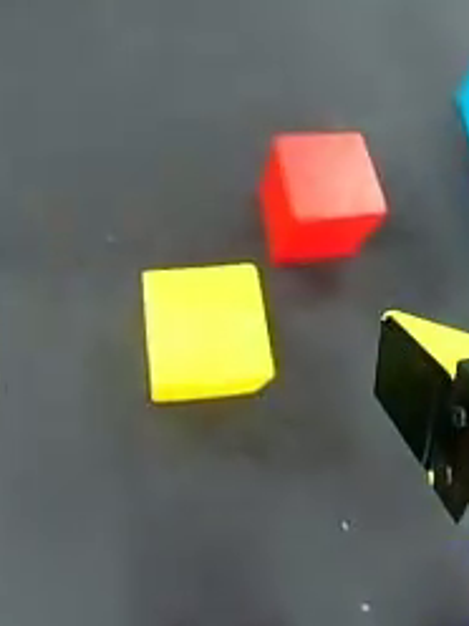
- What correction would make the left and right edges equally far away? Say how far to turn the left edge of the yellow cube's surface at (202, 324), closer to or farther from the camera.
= Turn it farther from the camera by 7°
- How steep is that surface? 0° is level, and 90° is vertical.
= 3°
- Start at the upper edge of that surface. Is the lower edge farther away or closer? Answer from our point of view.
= Closer
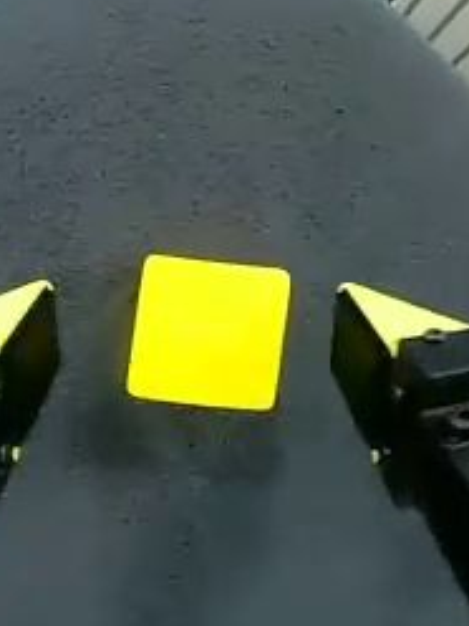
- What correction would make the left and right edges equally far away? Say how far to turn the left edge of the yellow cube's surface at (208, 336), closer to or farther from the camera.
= Turn it farther from the camera by 2°
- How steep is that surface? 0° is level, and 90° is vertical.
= 1°
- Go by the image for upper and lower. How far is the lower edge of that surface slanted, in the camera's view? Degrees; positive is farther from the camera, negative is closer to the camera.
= 5
